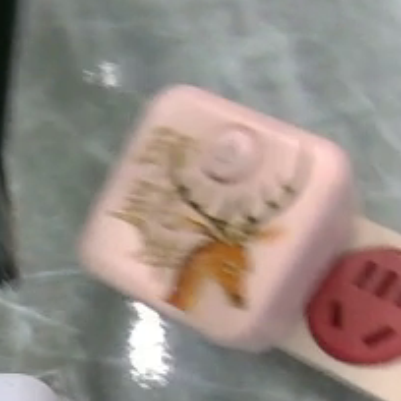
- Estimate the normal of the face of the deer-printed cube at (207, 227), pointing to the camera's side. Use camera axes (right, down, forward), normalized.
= (-0.21, -0.20, -0.96)
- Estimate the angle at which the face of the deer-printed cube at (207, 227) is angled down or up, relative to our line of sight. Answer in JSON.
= {"direction": "up", "degrees": 10}
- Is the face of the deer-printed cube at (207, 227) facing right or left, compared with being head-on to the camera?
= left
